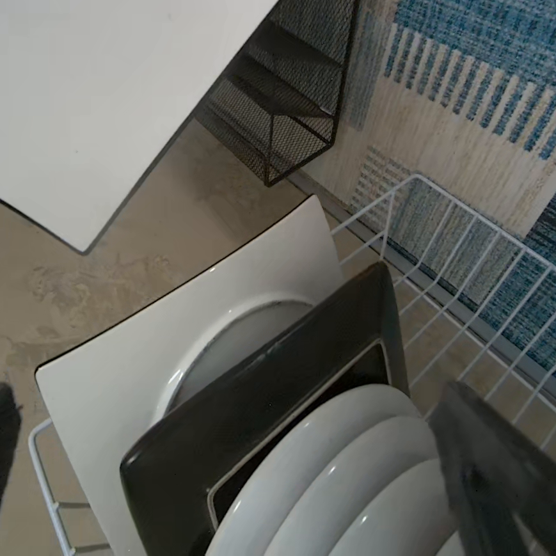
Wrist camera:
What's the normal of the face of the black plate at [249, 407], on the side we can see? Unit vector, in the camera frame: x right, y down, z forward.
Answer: (0.50, 0.02, -0.86)
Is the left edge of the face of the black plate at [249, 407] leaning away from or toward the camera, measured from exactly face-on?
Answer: toward the camera
